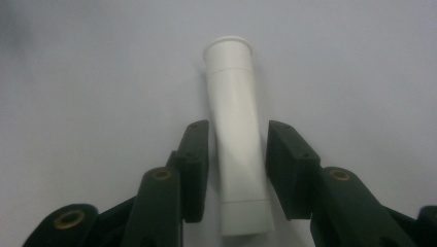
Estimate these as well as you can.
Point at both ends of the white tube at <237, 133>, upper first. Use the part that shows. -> <226, 37> and <248, 234>
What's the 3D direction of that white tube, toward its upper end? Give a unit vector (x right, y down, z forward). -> [-0.08, -0.93, 0.36]
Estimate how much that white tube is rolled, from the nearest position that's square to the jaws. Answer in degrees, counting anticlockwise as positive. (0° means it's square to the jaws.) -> 6
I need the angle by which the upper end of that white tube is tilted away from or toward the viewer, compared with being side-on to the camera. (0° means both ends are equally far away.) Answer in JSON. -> {"direction": "away", "degrees": 22}
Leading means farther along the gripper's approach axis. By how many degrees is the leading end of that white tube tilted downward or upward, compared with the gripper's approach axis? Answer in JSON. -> {"direction": "up", "degrees": 51}
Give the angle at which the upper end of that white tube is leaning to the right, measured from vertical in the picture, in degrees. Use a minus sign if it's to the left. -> -7
